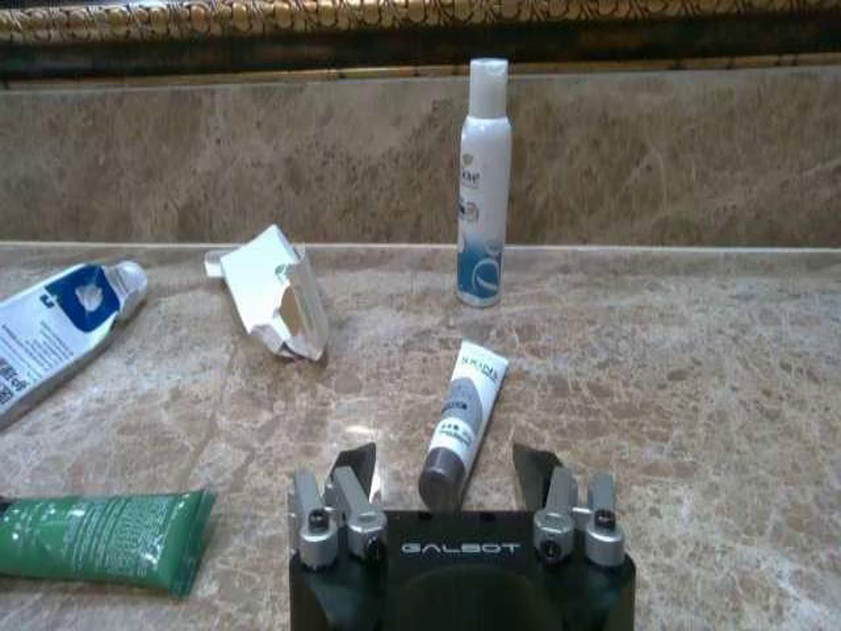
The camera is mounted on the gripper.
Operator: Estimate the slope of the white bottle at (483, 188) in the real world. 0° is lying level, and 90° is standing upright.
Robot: 1 deg.
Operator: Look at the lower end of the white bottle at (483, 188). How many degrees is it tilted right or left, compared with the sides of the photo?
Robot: 2 deg left.
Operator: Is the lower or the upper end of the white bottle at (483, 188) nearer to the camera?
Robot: Upper.
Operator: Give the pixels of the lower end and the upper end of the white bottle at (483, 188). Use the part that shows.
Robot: (478, 305) and (488, 59)
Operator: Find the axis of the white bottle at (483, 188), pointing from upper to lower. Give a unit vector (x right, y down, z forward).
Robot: [0.00, 0.92, 0.39]
